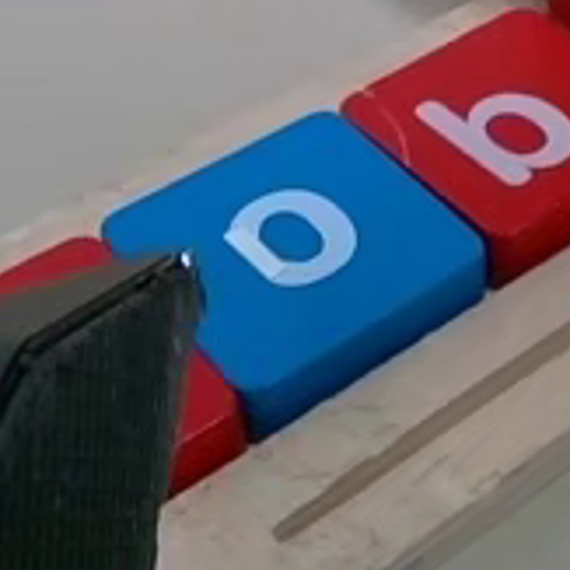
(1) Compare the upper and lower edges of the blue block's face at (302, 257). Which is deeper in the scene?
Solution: Upper
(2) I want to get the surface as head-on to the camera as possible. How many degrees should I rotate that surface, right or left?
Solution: Turn it right by 6 deg
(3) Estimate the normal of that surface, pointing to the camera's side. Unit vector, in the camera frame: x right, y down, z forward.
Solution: [-0.09, -0.66, -0.74]
